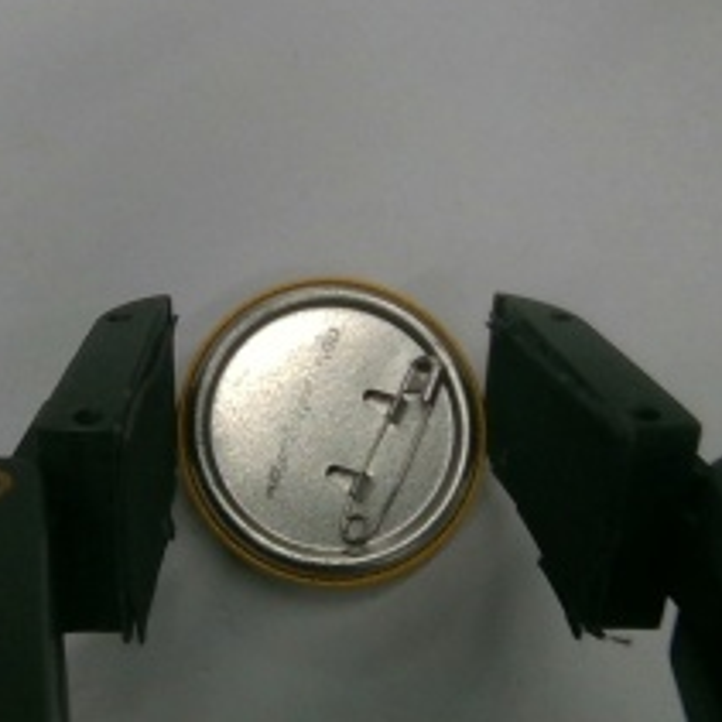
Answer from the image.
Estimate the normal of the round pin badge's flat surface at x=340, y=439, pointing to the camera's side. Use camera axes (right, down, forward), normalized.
[0.15, -0.27, -0.95]
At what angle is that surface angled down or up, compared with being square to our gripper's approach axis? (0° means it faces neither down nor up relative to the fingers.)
Up by 37°.
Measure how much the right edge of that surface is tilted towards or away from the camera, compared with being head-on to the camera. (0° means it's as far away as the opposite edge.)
Away from the camera by 7°.
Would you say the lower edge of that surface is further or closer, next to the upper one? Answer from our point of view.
Closer.
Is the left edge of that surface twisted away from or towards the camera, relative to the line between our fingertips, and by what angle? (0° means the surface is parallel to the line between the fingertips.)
Towards the camera by 1°.
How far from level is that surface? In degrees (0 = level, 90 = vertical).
2°.
